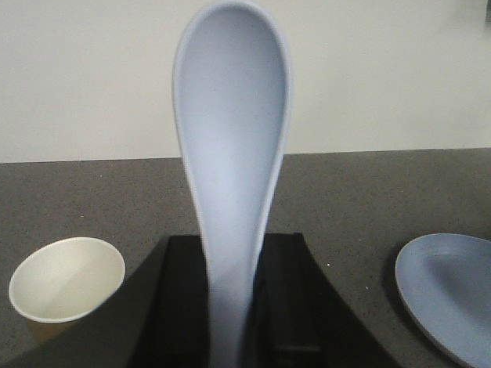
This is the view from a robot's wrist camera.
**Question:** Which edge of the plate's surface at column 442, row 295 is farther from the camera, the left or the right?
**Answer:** The right edge

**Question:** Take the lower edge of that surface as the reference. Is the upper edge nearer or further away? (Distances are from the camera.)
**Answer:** Further away

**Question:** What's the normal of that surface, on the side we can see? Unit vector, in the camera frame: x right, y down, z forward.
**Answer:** [0.20, -0.70, -0.69]

